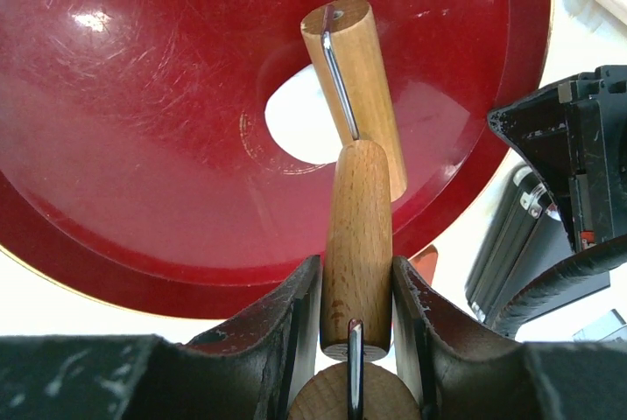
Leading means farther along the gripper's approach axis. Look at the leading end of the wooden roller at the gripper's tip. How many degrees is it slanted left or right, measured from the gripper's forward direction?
Right by 1°.
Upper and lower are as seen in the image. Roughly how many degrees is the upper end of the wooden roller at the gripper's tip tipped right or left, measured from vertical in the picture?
Right by 2°.
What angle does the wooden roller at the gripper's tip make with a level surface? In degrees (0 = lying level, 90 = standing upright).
65°.
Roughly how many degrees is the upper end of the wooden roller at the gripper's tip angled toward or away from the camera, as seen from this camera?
Away from the camera by 36°.
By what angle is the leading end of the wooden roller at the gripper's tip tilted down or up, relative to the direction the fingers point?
Up by 2°.
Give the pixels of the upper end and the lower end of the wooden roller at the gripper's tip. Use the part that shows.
(363, 140) and (357, 360)
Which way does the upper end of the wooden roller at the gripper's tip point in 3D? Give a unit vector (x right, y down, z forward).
x=0.10, y=-0.78, z=0.61
